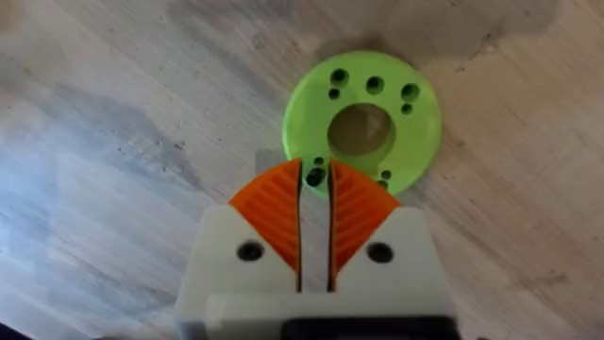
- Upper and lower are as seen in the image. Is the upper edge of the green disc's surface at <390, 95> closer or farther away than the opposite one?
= Closer.
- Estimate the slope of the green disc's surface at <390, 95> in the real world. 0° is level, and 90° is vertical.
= 2°.
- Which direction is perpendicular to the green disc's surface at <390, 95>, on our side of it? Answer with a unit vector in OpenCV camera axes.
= [-0.01, 0.38, -0.92]
